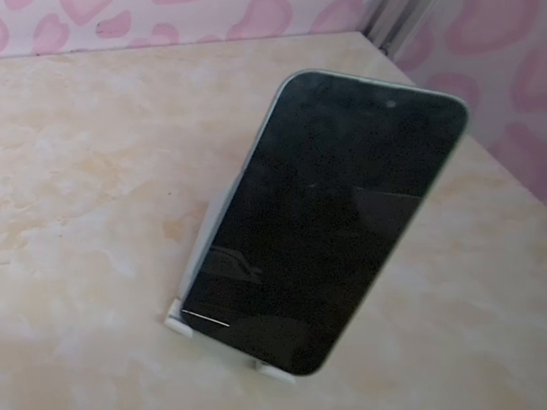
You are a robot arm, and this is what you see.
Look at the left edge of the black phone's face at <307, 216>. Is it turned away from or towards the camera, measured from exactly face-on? Towards the camera
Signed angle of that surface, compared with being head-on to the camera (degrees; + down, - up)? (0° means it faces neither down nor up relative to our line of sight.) 11
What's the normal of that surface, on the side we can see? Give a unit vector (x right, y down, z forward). [0.10, 0.17, -0.98]
